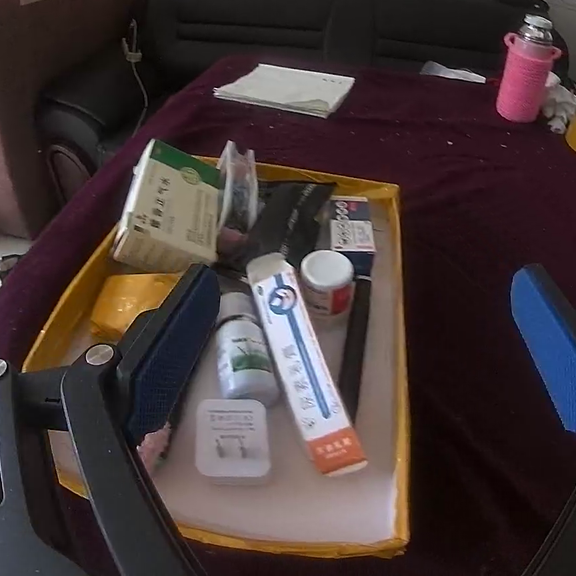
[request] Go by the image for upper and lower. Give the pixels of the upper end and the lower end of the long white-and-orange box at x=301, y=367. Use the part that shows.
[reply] x=266, y=256 and x=343, y=475
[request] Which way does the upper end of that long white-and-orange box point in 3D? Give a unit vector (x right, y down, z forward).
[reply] x=-0.27, y=-0.86, z=0.44
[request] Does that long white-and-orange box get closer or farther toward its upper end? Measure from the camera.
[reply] farther
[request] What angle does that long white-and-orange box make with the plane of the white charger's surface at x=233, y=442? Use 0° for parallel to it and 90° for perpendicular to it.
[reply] 14 deg
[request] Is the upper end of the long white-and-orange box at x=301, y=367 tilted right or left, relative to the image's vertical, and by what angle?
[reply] 20 deg left
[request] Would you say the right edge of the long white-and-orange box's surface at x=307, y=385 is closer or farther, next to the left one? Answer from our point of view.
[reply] closer
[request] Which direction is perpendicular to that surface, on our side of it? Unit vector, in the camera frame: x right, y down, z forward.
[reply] x=-0.43, y=-0.30, z=-0.85
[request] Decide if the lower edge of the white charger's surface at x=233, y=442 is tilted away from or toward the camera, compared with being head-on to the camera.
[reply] toward
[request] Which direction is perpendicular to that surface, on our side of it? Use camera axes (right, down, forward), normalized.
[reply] x=0.03, y=-0.68, z=-0.74
